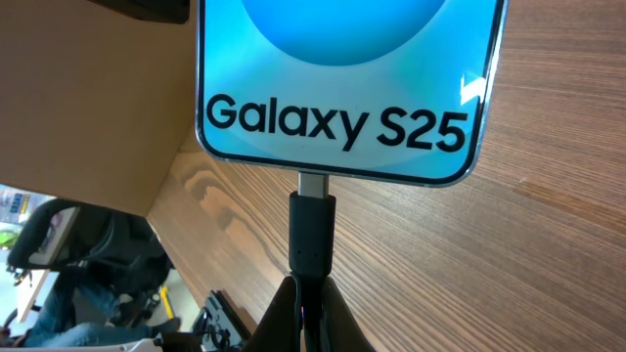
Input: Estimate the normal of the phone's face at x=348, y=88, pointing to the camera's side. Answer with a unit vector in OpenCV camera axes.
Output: (-0.17, 0.19, -0.97)
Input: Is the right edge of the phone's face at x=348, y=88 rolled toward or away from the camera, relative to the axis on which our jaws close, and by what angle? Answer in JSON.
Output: {"direction": "toward", "degrees": 10}
